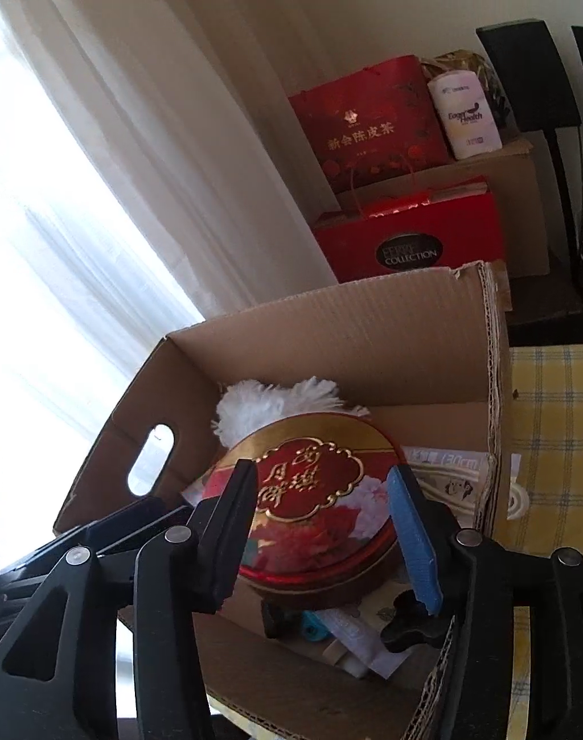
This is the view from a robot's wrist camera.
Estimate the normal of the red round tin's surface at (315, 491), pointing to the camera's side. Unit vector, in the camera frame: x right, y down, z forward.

x=-0.27, y=-0.78, z=-0.56

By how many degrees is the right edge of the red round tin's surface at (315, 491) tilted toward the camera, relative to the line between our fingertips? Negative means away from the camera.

13

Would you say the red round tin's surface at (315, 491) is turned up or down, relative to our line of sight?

Up.

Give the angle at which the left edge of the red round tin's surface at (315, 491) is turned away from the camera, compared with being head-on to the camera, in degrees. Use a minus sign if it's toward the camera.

16

